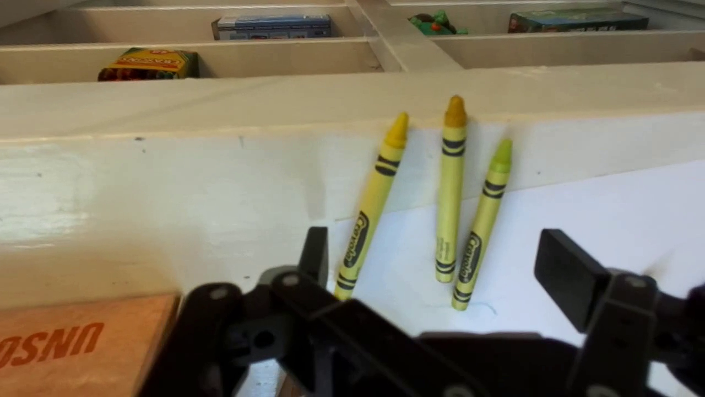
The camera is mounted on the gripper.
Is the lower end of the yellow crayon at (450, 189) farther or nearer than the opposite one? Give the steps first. Ends: lower (443, 282); upper (457, 95)
Axis, upper to lower (right, down, forward): x=0.08, y=0.82, z=0.57
Result: Farther.
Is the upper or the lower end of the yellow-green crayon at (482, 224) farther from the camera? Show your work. Ends: upper (508, 139); lower (457, 309)
Axis, lower to upper (right, down, forward): x=0.07, y=-0.85, z=-0.52
Result: Lower.
